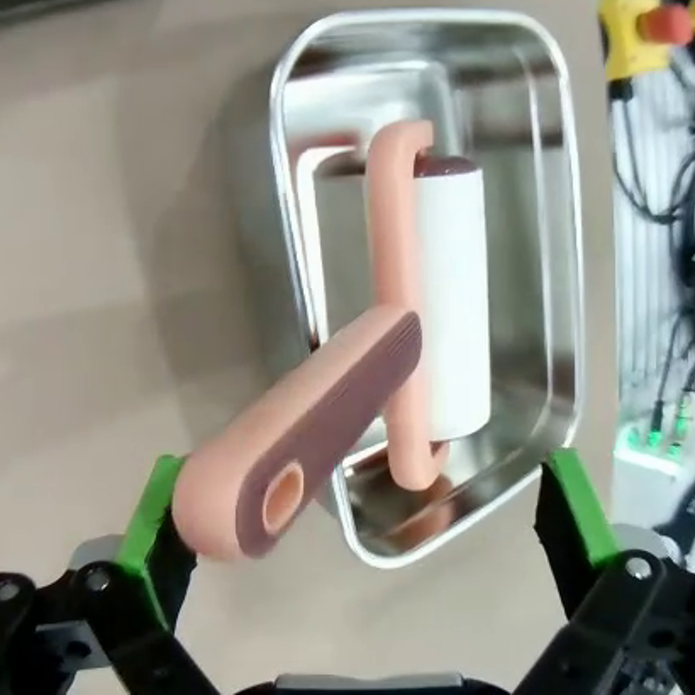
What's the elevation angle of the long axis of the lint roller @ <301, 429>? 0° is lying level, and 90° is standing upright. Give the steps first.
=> Ends: upper <411, 310>; lower <189, 546>
Axis, lower to upper (right, down, forward): [0.40, -0.39, 0.83]
Up: [0.56, 0.23, -0.80]
Result: 32°
